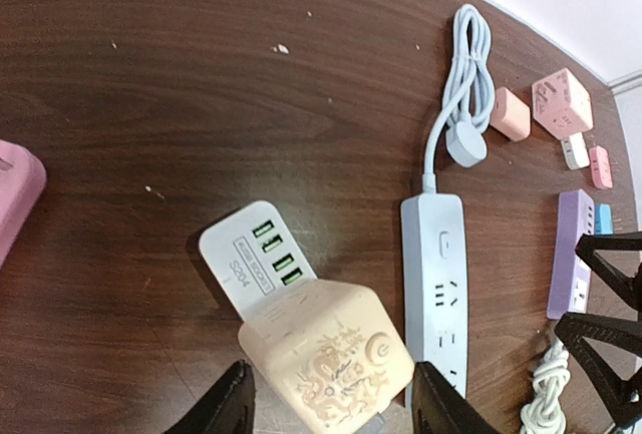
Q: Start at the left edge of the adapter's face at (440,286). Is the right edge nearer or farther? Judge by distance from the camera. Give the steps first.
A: Normal (right, down, forward): (0.35, -0.12, -0.93)
Result: farther
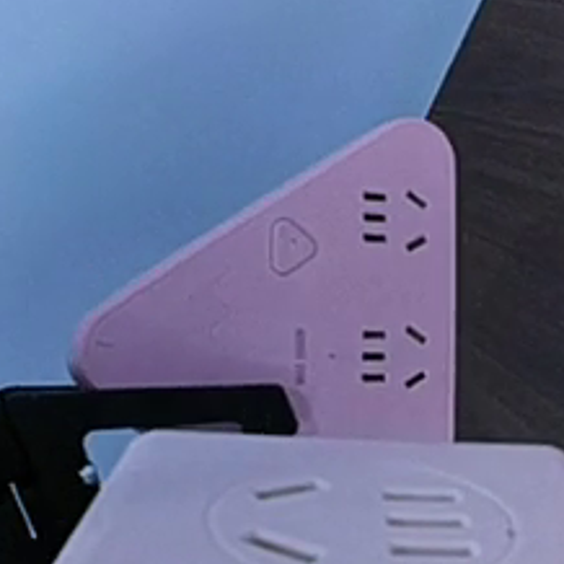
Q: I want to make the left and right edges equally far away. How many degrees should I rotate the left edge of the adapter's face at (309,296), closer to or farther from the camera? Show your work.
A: Normal (right, down, forward): (0.35, -0.07, -0.93)
Result: turn it 23° farther from the camera
